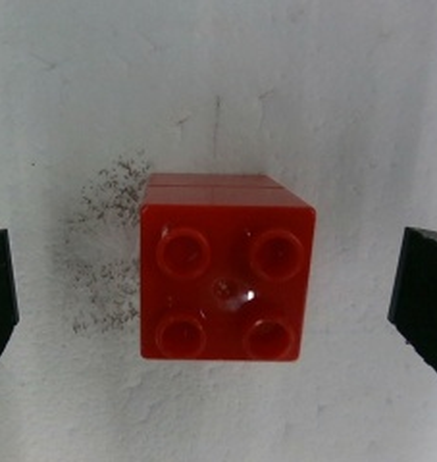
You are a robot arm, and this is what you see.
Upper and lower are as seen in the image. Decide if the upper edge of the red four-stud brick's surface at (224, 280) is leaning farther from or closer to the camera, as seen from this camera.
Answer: Closer to the camera
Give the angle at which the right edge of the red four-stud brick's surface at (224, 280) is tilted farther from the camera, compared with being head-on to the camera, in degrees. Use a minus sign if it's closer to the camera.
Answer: 7
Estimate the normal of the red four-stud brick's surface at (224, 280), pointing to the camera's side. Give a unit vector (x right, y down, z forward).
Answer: (0.11, 0.24, -0.96)
